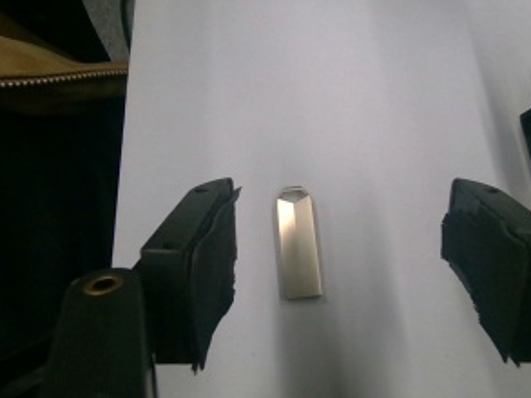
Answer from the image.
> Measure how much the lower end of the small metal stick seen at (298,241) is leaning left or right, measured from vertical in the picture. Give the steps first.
Ends: lower (302,297); upper (295,186)
Result: right by 4 degrees
